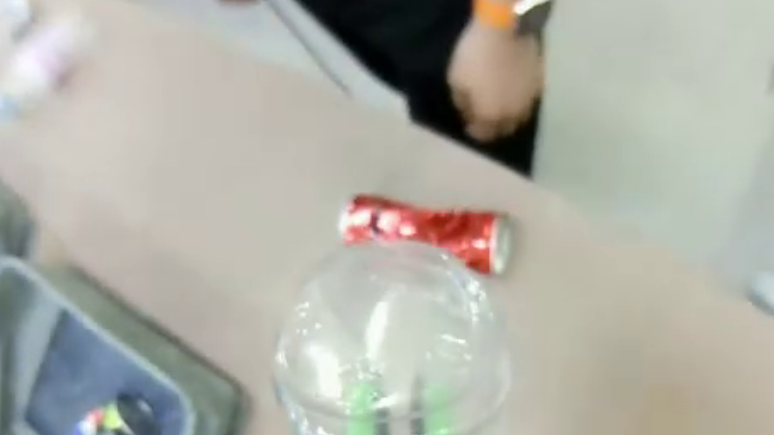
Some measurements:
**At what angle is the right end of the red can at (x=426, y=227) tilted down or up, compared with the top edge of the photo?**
13 deg down

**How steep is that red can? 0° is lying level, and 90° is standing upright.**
1 deg

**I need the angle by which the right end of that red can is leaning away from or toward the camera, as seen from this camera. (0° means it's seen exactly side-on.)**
17 deg toward

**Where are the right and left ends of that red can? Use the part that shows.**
(x=510, y=247) and (x=342, y=207)

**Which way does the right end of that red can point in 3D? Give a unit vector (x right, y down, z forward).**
[0.91, 0.22, -0.35]

